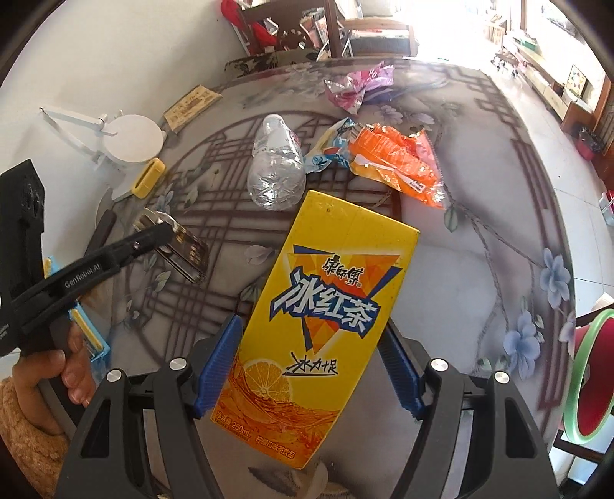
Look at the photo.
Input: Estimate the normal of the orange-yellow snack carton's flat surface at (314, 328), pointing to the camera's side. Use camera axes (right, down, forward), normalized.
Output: x=-0.21, y=-0.21, z=-0.95
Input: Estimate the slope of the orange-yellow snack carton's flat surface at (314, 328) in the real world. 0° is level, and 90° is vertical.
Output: 12 deg
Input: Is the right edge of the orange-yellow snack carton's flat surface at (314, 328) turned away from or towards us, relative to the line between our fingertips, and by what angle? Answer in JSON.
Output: {"direction": "towards", "degrees": 12}
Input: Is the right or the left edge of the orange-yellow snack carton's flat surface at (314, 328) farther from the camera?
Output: Left
